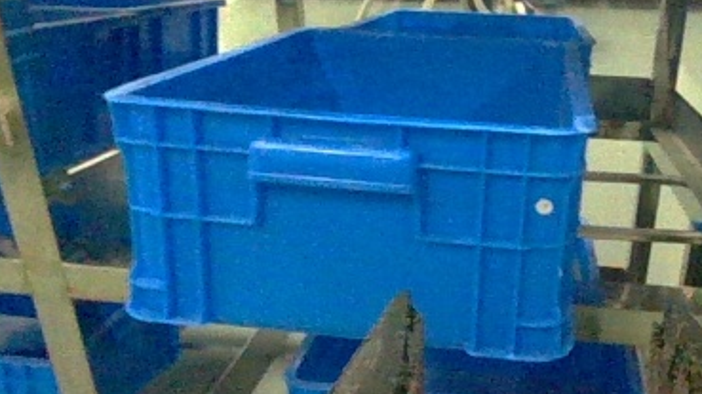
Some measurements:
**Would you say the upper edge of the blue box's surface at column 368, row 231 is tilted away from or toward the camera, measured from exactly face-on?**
toward

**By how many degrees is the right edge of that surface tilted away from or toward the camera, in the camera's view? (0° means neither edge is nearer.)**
toward by 14 degrees

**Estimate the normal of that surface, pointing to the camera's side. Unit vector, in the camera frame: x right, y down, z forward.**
(-0.24, 0.38, -0.89)

